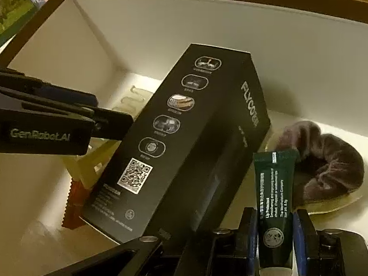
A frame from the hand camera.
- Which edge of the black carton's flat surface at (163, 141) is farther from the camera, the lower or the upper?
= Upper
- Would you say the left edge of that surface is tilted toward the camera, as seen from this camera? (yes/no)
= No
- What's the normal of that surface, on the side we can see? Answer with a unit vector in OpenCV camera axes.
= (-0.35, -0.50, -0.79)
